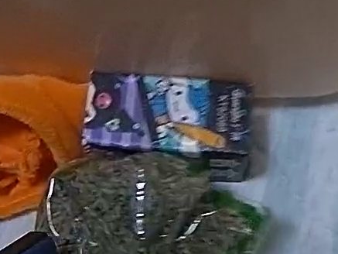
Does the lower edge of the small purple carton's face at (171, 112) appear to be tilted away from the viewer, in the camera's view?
No.

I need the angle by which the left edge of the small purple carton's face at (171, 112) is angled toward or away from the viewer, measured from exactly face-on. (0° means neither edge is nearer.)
Away by 1 deg.

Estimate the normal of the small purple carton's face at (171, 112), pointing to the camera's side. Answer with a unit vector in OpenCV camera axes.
[-0.02, -0.32, -0.95]

